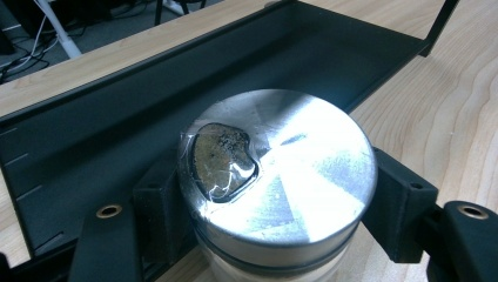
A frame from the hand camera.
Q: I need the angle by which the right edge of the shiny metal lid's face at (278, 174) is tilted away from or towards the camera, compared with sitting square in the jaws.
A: 2° towards.
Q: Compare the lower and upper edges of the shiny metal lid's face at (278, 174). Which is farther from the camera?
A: Upper.
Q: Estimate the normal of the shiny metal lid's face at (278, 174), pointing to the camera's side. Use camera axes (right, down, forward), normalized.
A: (-0.04, -0.60, -0.80)
